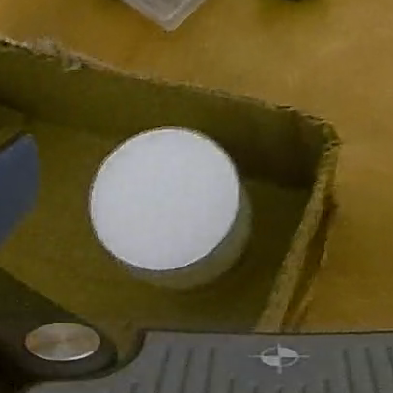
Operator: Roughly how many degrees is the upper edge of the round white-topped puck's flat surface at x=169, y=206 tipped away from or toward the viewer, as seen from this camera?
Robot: 19° away from the viewer
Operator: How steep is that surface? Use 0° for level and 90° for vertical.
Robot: 2°
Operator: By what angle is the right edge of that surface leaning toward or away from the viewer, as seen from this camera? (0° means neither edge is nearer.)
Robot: 15° toward the viewer
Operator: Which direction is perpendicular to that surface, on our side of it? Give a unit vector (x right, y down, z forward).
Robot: (-0.21, -0.32, -0.92)
